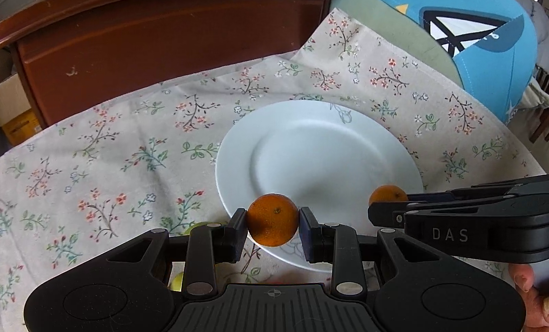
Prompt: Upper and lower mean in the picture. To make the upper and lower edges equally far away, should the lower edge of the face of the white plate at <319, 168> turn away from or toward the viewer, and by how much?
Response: turn it 40° away from the viewer

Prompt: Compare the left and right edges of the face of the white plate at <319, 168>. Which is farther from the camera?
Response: right

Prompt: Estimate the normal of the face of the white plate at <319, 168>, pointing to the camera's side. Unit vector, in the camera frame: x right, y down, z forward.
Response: [0.11, -0.63, -0.77]

